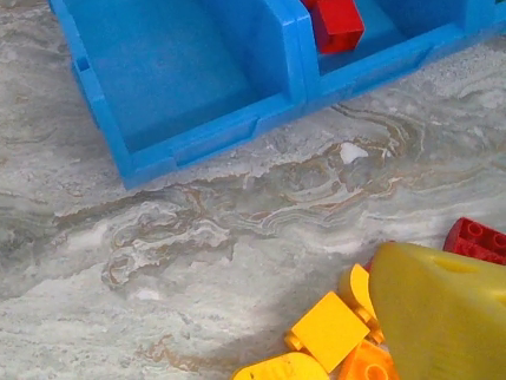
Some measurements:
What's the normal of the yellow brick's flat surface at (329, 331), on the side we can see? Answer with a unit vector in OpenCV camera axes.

x=0.11, y=-0.32, z=-0.94

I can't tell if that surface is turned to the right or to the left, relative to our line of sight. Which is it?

To the right

